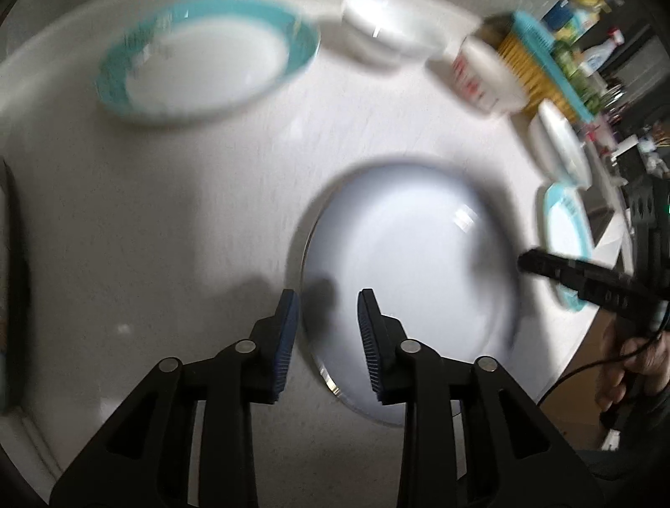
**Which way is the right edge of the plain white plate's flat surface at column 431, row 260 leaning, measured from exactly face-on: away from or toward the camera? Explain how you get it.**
Normal (right, down, forward): (0.34, -0.16, -0.93)
Result: away from the camera

